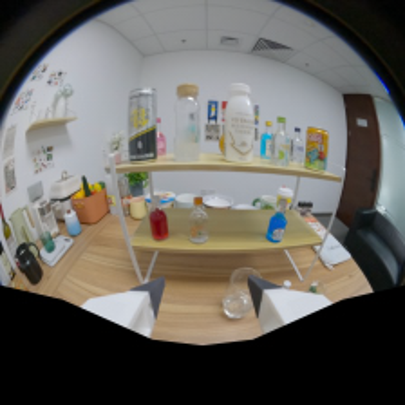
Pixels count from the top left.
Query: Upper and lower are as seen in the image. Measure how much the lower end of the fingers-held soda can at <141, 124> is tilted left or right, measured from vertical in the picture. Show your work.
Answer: Ends: lower <144, 160>; upper <142, 88>
Result: Right by 2 deg
